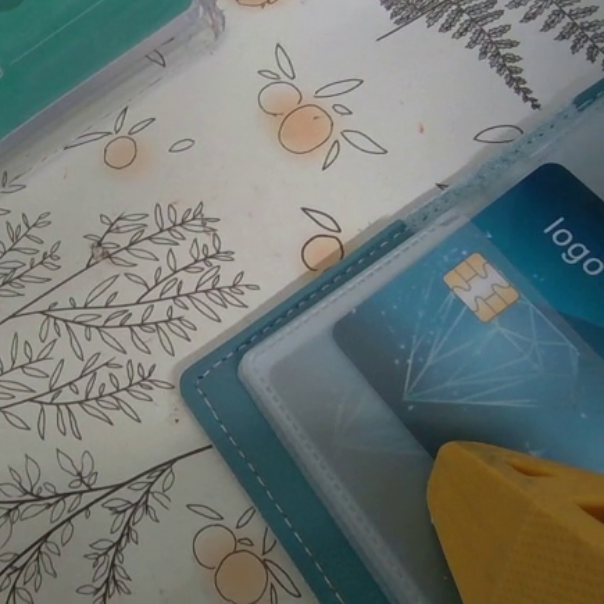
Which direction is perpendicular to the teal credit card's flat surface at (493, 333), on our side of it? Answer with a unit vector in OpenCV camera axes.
(0.03, -0.19, -0.98)
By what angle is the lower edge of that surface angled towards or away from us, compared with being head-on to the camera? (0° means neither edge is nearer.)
Towards by 9°.
